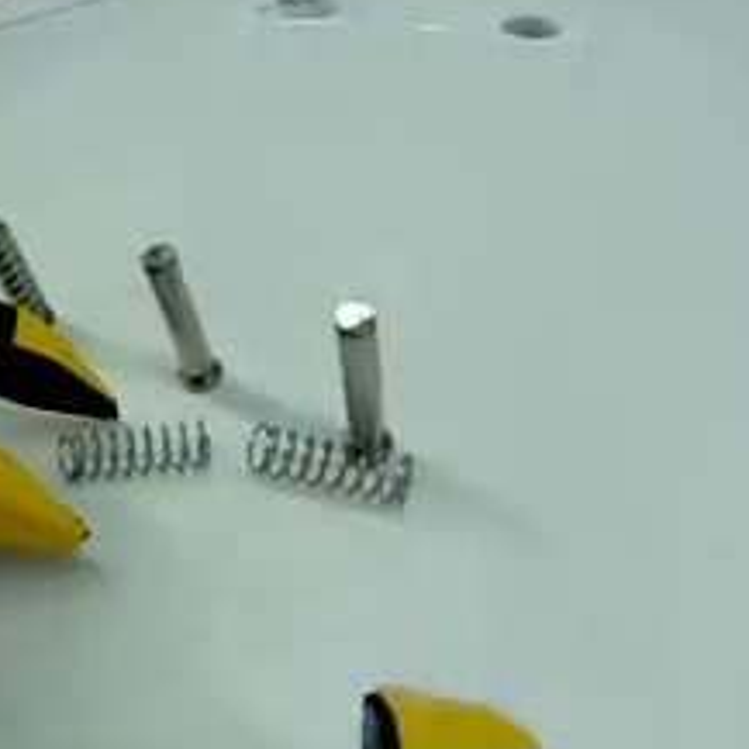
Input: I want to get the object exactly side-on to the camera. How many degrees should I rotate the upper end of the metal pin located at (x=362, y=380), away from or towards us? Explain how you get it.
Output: Ends: upper (x=351, y=301); lower (x=370, y=460)
Axis, lower to upper (right, down, forward): x=-0.07, y=-0.68, z=-0.73
Result: turn it away from us by 48°
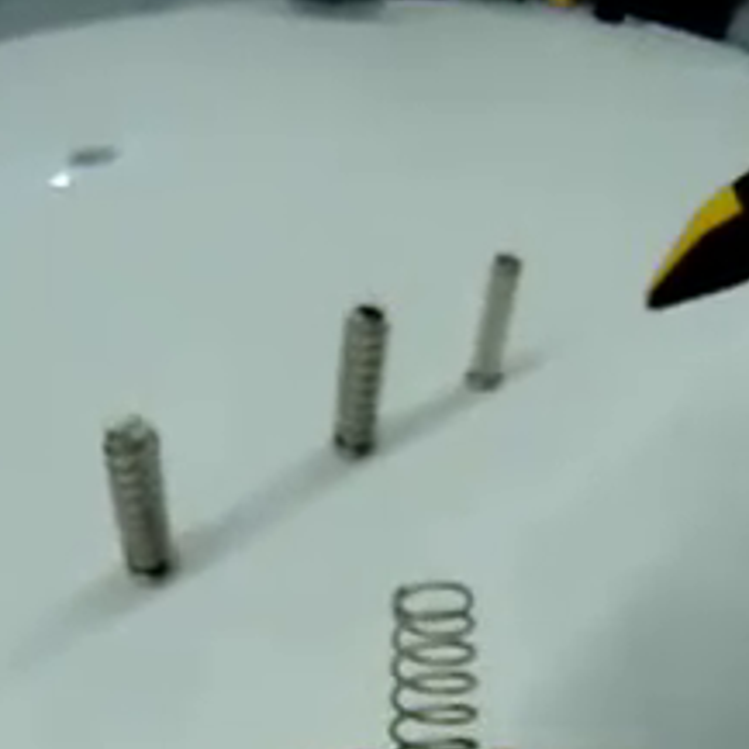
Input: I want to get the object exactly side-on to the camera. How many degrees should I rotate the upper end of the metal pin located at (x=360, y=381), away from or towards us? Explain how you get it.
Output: Ends: upper (x=369, y=304); lower (x=352, y=457)
Axis, lower to upper (right, down, forward): x=0.10, y=-0.80, z=-0.60
Result: turn it away from us by 38°
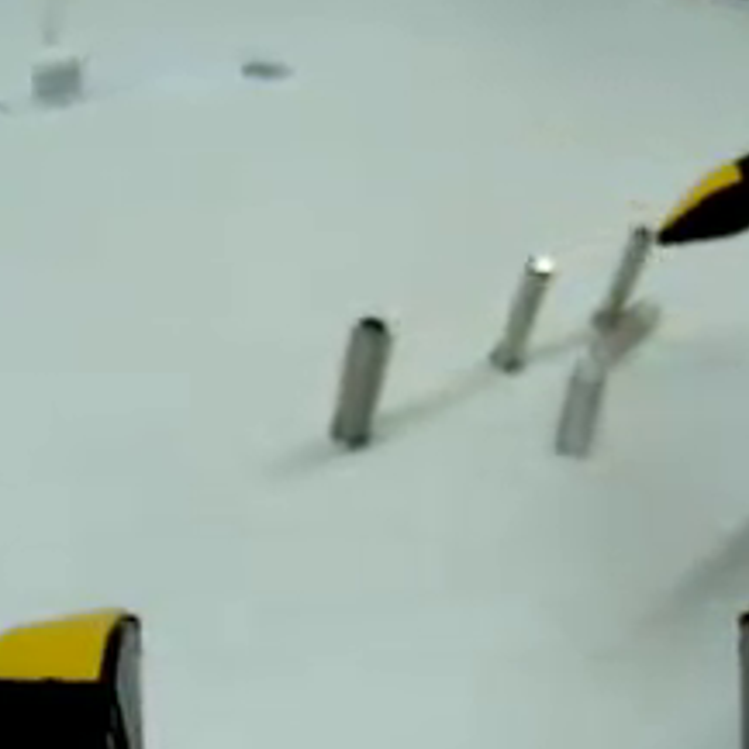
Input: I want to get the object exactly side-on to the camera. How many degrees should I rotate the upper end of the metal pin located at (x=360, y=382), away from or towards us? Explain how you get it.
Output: Ends: upper (x=375, y=318); lower (x=346, y=446)
Axis, lower to upper (right, down, forward): x=0.17, y=-0.72, z=-0.67
Result: turn it away from us by 43°
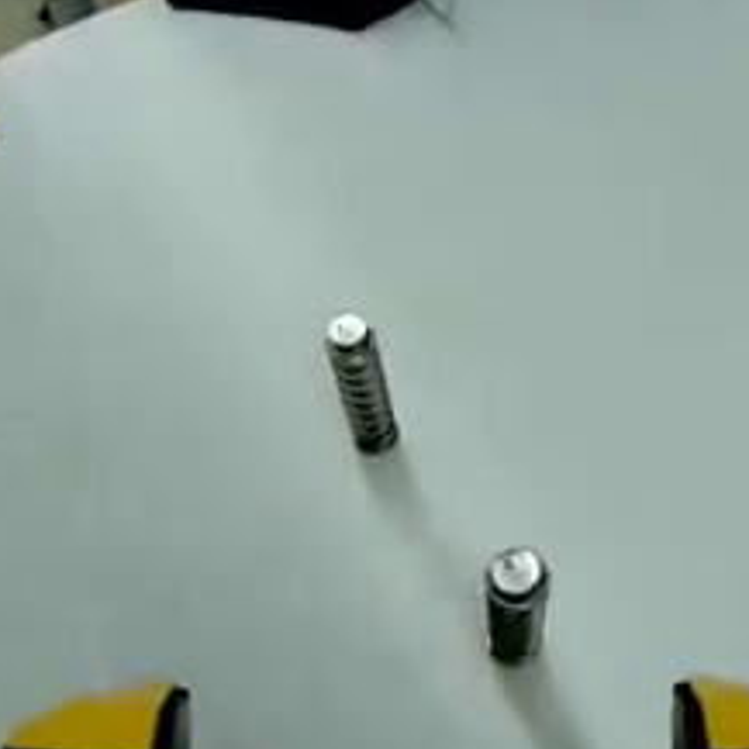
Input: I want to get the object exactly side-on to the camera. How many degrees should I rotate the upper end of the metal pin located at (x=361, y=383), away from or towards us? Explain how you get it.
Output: Ends: upper (x=342, y=316); lower (x=381, y=451)
Axis, lower to upper (right, down, forward): x=-0.17, y=-0.63, z=-0.76
Result: turn it away from us by 51°
